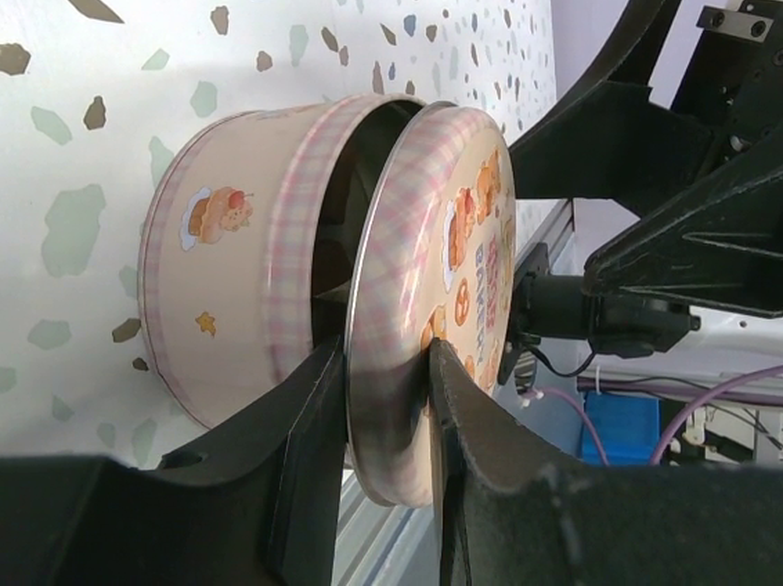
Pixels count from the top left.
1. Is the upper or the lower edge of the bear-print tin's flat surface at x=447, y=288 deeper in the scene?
the lower edge
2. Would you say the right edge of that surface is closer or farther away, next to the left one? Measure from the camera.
farther away
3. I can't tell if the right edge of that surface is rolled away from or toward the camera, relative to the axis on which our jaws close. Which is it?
away from the camera
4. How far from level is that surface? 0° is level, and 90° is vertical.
9 degrees
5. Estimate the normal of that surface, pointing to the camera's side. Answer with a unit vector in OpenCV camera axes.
x=0.89, y=0.17, z=-0.43
